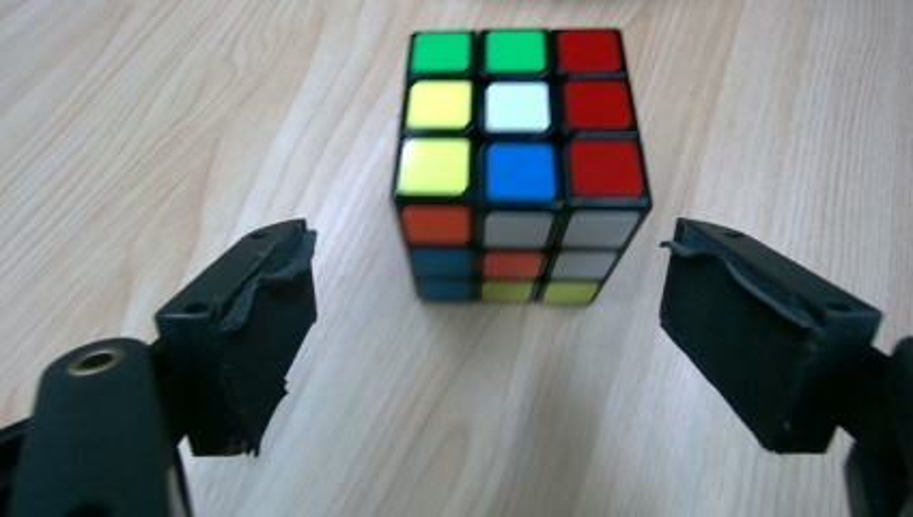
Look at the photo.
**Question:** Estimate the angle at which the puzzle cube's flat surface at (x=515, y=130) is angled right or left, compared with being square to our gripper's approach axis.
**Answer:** 3 degrees left

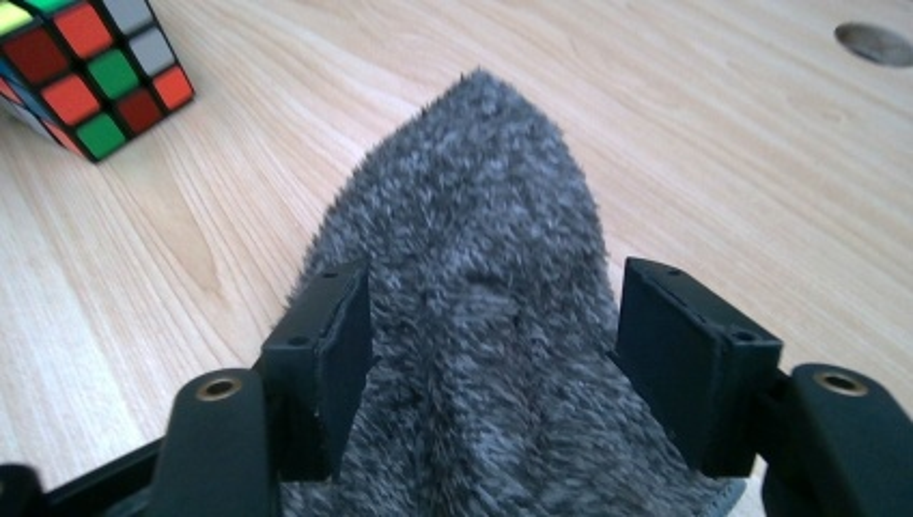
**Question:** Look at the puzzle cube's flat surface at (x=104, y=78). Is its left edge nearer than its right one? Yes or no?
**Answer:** Yes

